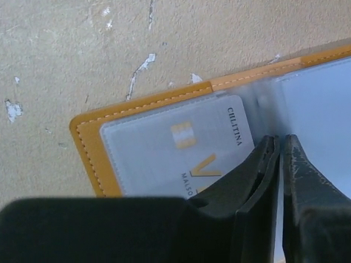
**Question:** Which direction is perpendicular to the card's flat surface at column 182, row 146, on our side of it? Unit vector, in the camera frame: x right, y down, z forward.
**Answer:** x=-0.13, y=0.27, z=-0.95

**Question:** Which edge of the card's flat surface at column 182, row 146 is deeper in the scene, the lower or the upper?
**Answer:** The lower edge.

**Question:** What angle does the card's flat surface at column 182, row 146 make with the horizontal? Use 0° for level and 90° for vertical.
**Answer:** 3 degrees.

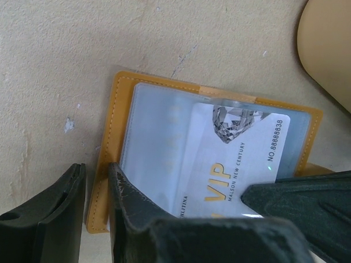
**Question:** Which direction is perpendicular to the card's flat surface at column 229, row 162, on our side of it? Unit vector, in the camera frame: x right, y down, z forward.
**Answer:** x=0.12, y=0.17, z=-0.98

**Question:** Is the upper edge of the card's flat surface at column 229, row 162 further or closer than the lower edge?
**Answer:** Closer.

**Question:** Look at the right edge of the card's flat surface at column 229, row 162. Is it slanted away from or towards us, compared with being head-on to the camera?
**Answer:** Away from us.

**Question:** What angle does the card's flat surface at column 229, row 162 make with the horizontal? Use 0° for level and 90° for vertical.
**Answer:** 23 degrees.

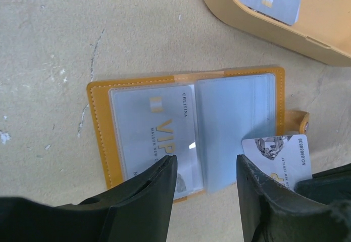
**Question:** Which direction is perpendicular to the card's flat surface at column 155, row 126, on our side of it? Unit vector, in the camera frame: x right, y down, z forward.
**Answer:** x=0.21, y=0.18, z=-0.96

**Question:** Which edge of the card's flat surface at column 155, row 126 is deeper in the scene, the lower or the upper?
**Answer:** The lower edge.

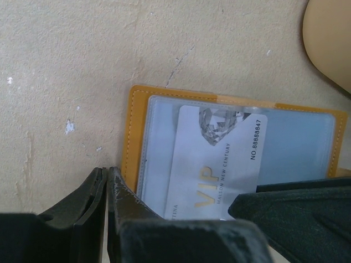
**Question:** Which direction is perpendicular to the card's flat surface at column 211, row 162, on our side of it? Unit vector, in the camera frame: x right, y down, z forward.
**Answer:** x=0.29, y=0.11, z=-0.95

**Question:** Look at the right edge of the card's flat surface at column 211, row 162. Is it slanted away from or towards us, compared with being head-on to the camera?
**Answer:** Away from us.

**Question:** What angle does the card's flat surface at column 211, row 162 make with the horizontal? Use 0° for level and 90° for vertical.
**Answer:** 5 degrees.

